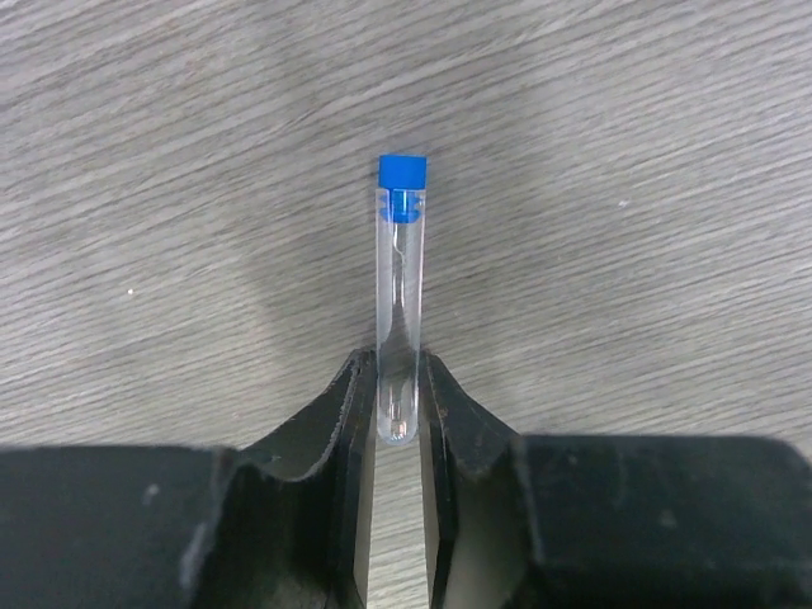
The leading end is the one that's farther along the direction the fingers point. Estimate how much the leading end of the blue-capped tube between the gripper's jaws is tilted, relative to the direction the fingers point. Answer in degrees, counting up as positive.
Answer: 61
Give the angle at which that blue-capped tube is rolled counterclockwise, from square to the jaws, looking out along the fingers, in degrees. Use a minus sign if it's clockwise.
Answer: 0
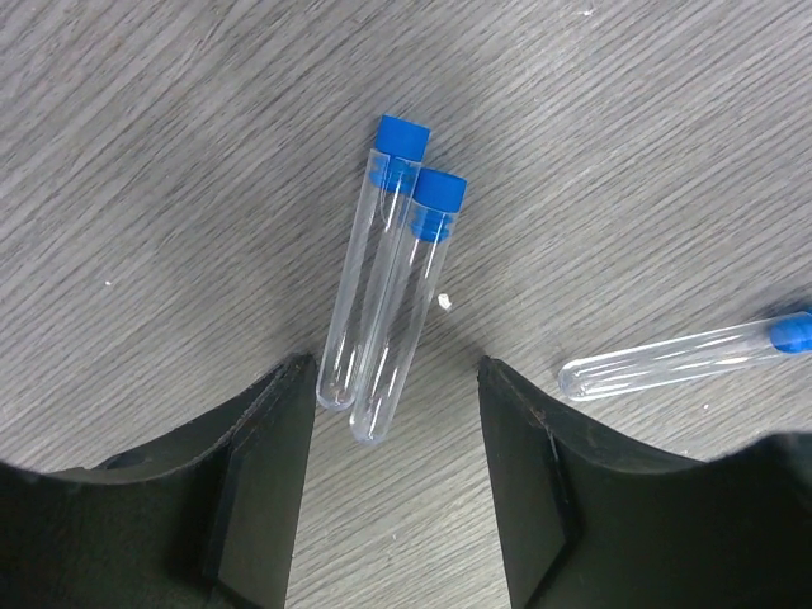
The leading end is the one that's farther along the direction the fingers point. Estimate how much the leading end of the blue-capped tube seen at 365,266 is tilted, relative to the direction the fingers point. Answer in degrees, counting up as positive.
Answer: 64
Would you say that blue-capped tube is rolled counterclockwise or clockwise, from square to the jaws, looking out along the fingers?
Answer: Clockwise
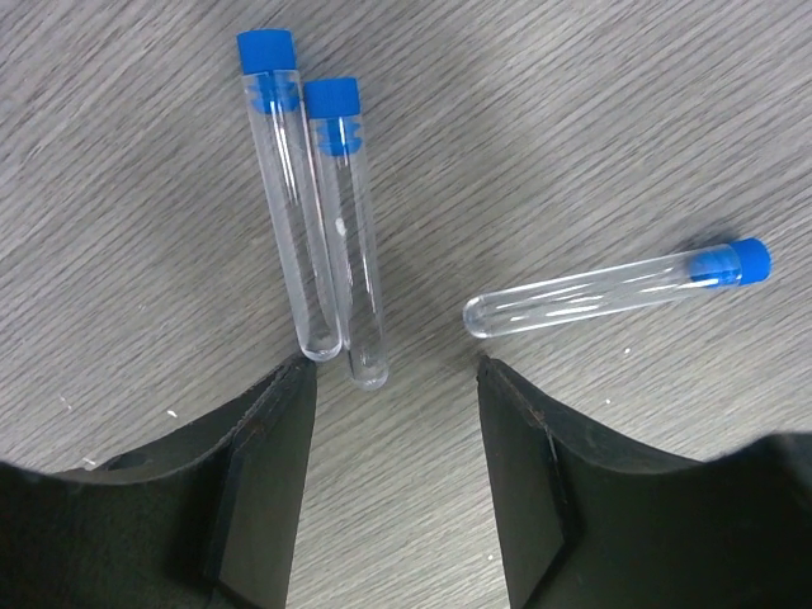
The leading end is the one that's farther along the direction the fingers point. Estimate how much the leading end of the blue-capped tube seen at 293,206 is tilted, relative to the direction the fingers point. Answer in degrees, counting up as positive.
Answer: 65
